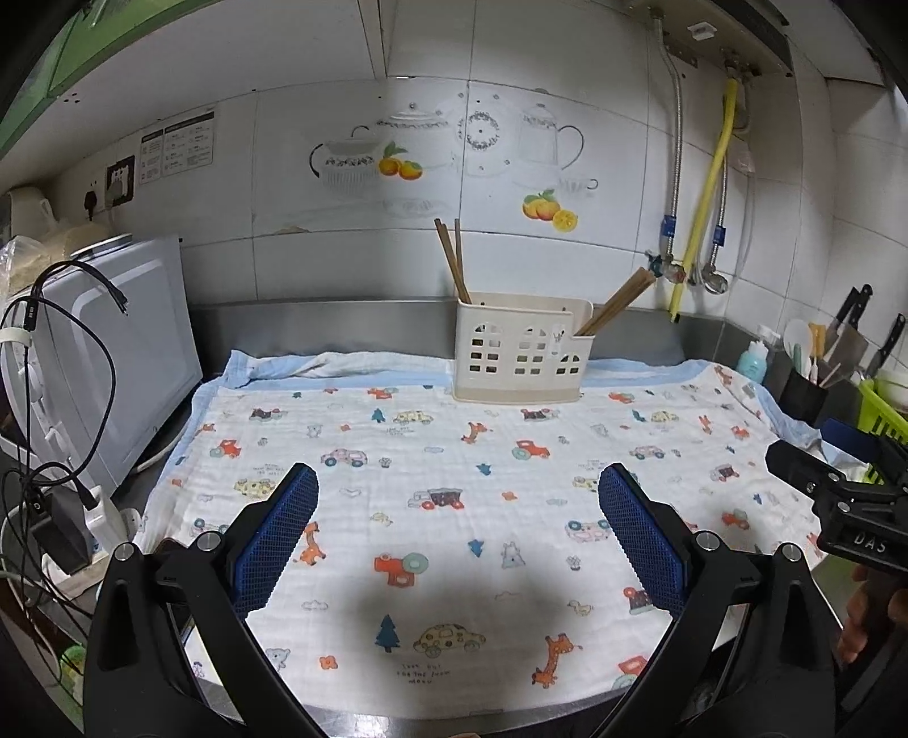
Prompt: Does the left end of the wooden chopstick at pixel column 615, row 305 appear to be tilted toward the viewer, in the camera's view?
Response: No.

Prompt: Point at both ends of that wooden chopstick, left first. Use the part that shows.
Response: column 579, row 338 and column 650, row 271

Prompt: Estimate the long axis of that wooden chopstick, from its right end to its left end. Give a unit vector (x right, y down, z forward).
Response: [-0.35, 0.48, 0.80]

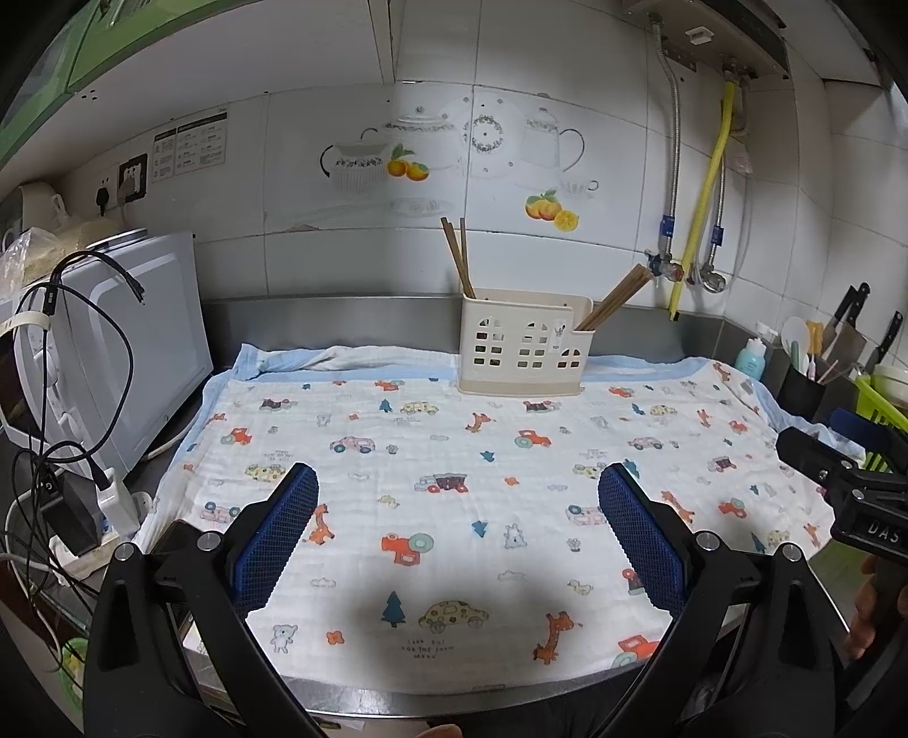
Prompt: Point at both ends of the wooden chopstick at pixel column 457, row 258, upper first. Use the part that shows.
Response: column 444, row 217 and column 471, row 299

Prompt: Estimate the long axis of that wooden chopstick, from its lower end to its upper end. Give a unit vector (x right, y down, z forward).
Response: [-0.31, -0.87, -0.37]

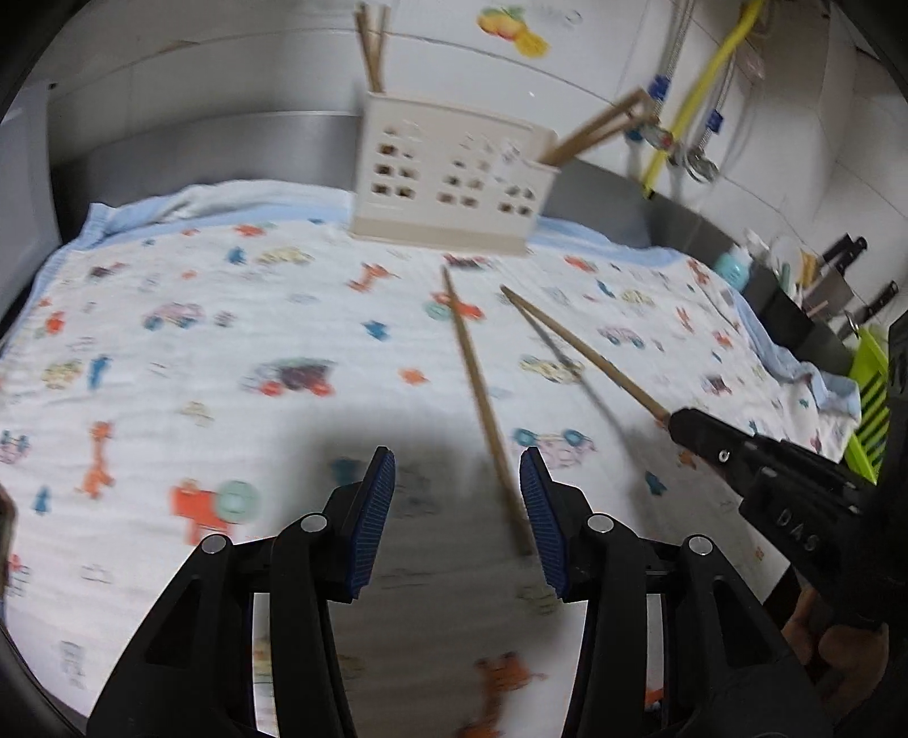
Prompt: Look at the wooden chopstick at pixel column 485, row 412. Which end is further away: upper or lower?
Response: The upper end.

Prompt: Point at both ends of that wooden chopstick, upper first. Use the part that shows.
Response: column 442, row 267 and column 527, row 556

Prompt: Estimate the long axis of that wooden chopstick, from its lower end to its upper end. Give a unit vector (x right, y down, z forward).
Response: [-0.18, -0.73, 0.66]

